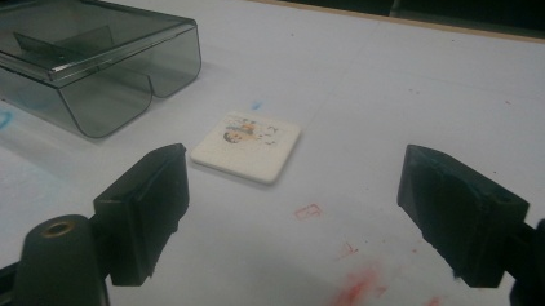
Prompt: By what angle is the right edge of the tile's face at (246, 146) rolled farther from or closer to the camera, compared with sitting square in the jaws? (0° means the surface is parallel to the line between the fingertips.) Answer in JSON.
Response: {"direction": "none", "degrees": 0}

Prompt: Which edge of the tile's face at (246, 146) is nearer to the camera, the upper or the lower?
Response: the lower edge

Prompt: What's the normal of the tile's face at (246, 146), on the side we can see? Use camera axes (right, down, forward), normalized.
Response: (0.02, -0.73, -0.69)

